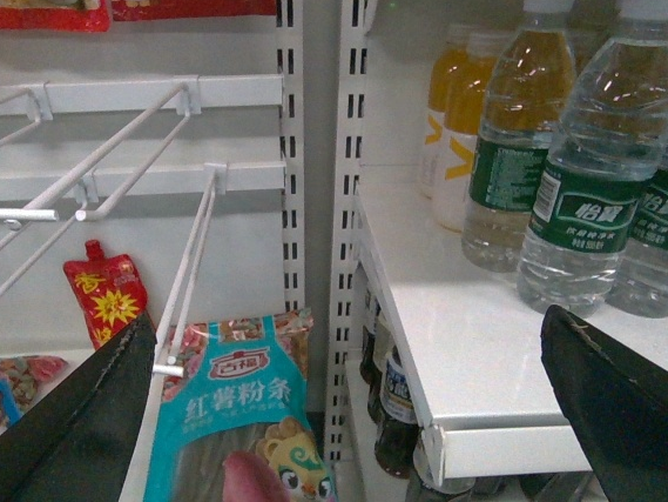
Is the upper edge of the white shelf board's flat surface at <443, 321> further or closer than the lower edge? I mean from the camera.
Further

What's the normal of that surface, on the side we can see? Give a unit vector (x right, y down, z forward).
[0.01, -0.85, -0.52]

